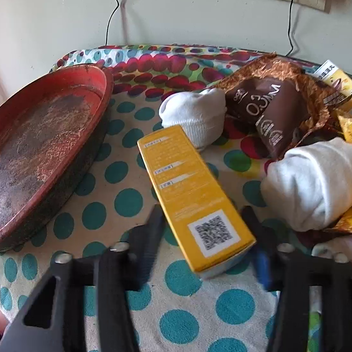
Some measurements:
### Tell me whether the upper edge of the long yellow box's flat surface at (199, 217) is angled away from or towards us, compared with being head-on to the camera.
away

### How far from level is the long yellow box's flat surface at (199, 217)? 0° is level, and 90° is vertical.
2 deg

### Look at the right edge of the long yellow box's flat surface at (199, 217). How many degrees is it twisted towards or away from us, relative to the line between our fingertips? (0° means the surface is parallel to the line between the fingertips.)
towards by 3 deg

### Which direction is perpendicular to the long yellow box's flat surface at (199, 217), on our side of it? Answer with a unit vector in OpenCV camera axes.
(-0.15, -0.52, -0.84)

